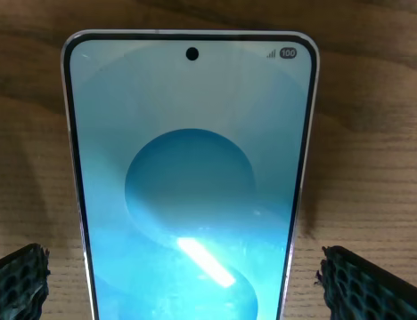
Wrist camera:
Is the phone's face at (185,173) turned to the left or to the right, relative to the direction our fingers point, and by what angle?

to the right by 4 degrees

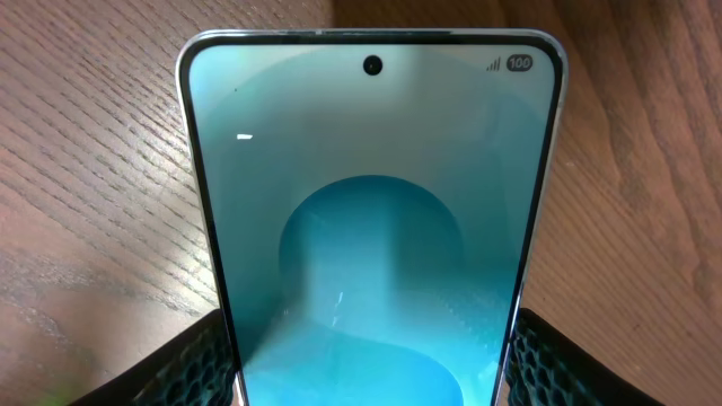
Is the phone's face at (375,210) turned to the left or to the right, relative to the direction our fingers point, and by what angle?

0 degrees

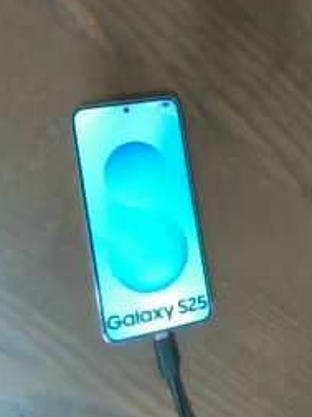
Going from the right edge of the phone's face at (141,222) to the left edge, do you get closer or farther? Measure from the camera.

closer

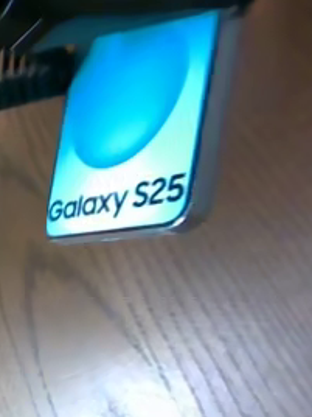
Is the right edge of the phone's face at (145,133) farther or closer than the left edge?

closer

